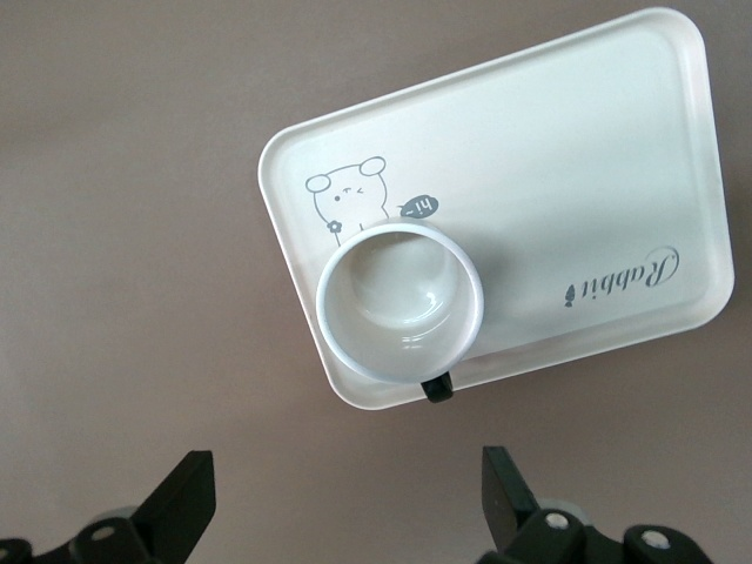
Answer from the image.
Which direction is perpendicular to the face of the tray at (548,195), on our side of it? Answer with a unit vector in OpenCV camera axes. x=-0.06, y=0.23, z=-0.97
